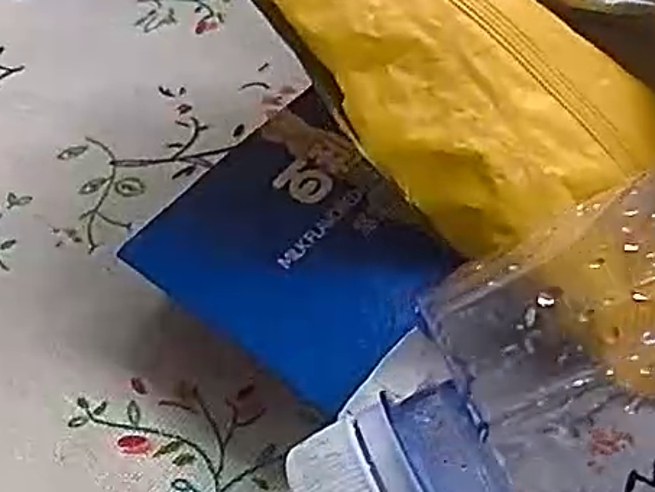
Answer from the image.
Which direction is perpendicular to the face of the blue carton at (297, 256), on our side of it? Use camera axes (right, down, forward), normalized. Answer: (-0.05, -0.56, -0.83)
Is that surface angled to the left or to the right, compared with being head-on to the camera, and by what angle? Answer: to the left by 5 deg
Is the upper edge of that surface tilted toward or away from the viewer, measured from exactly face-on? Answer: away from the viewer
